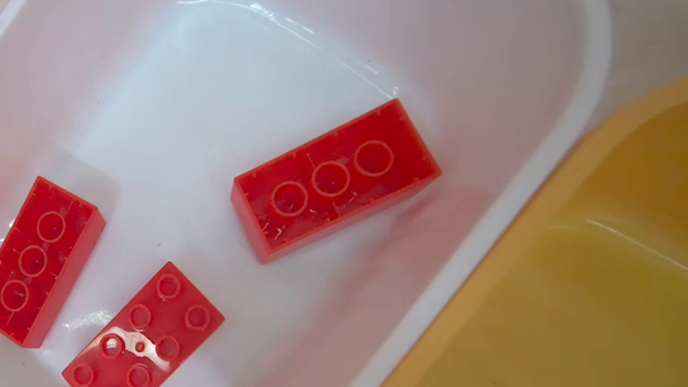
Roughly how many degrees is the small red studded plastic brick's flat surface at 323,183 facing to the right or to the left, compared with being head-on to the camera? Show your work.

Normal (right, down, forward): (0.28, -0.30, -0.91)
Result: right by 15°

